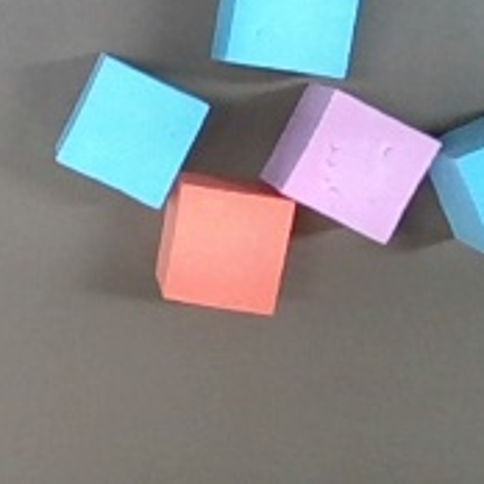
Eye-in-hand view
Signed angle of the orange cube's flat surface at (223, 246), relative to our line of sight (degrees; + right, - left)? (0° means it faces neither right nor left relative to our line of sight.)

8

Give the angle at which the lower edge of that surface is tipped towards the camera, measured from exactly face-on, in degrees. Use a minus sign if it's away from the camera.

-12

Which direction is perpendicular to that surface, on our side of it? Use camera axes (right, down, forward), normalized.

(0.16, 0.20, -0.97)

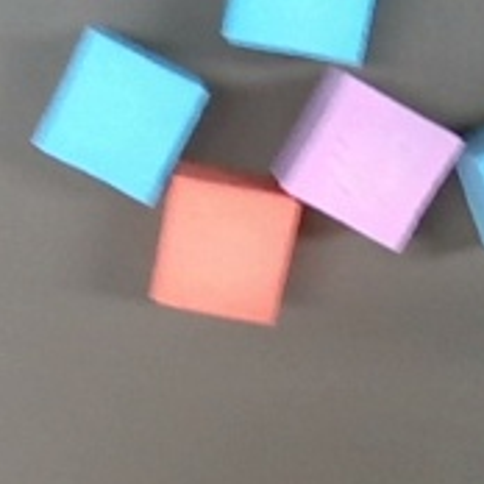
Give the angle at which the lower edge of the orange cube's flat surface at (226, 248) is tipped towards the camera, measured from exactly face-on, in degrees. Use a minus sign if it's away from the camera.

-12

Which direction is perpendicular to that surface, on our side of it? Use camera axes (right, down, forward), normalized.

(0.04, 0.20, -0.98)

